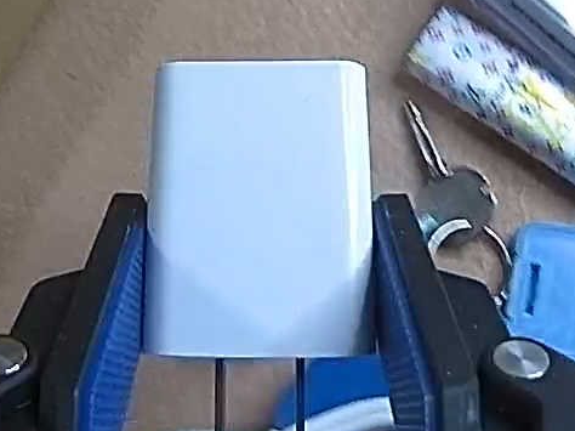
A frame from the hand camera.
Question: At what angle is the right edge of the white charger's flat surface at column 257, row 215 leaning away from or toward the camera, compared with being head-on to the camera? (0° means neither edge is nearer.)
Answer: 3 deg toward

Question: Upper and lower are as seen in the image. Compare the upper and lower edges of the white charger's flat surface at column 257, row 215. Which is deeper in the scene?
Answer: upper

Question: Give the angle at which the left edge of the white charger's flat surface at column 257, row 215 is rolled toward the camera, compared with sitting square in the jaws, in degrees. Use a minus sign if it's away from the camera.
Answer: -3

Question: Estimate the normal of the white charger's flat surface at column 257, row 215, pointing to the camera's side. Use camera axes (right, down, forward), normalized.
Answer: x=-0.02, y=-0.20, z=-0.98

